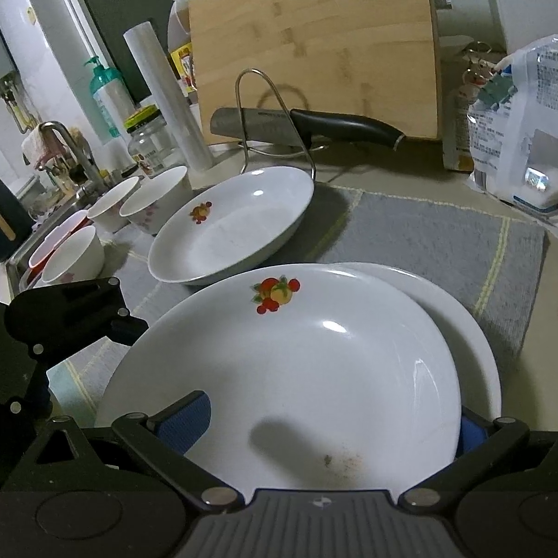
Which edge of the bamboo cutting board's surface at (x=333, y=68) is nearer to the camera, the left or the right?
the right edge
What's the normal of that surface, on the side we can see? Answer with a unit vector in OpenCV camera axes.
(-0.67, 0.42, -0.61)
